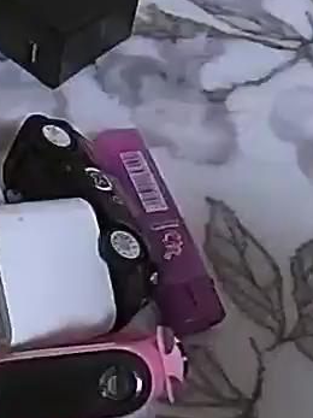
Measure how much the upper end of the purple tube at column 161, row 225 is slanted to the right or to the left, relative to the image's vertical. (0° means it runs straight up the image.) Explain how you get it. Ends: upper column 110, row 123; lower column 206, row 329
Result: left by 25°
